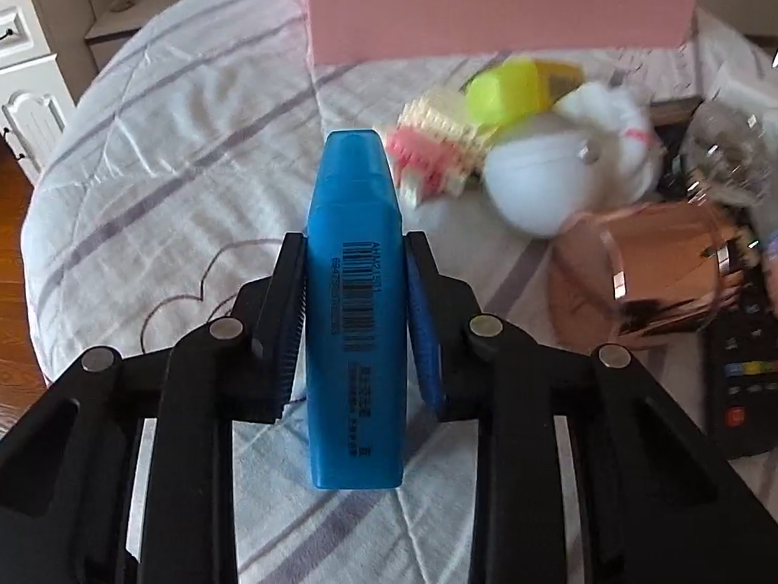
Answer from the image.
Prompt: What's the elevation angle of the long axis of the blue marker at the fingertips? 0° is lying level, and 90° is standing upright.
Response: 19 degrees

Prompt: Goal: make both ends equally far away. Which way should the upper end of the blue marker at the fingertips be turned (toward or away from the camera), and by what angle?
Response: turn it 8 degrees toward the camera

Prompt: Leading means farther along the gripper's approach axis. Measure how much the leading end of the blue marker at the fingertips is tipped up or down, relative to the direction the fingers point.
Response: 44 degrees up

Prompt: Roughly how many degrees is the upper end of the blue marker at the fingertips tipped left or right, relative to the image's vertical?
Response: 1 degree left

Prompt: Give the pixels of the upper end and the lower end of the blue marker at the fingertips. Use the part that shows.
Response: column 352, row 130 and column 358, row 489

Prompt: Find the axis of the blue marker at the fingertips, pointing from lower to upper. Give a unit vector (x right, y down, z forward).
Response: [-0.04, -0.99, 0.16]

